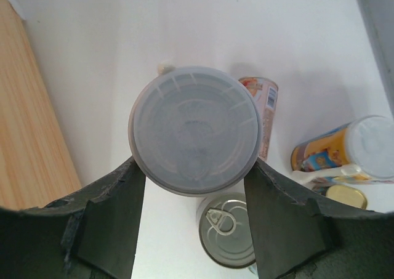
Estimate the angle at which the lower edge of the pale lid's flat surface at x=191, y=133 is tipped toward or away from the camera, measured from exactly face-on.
0 degrees

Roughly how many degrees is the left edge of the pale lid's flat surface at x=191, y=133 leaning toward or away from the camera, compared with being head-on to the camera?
0 degrees

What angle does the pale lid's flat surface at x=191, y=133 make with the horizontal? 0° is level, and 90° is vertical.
13 degrees

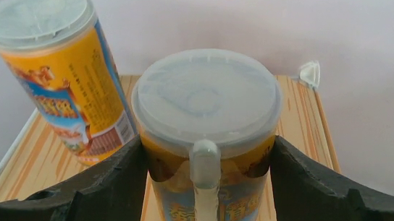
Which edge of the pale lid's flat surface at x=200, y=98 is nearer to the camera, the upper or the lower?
the lower edge

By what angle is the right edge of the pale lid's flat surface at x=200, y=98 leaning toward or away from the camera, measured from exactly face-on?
2 degrees toward the camera

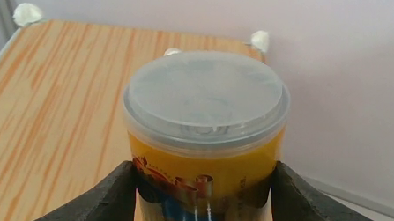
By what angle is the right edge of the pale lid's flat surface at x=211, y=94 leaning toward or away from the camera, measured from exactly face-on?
3 degrees away from the camera

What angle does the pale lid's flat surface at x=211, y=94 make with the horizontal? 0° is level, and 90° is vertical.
8 degrees

